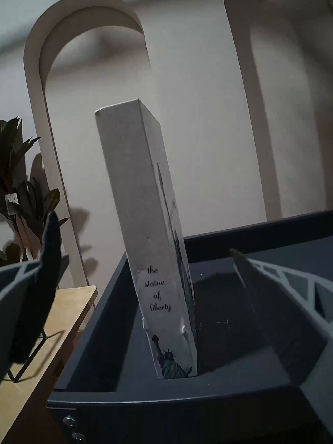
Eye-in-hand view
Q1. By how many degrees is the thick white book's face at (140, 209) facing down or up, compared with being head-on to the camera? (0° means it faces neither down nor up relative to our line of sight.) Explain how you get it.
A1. Normal (right, down, forward): (0.00, 0.28, -0.96)
Result: down by 14 deg

